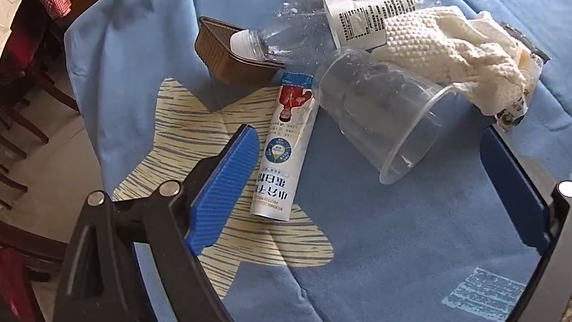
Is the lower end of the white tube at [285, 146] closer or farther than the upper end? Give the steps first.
Ends: lower [269, 219]; upper [303, 73]
Axis, upper to lower (right, down, forward): [-0.22, 0.92, -0.31]
Result: closer

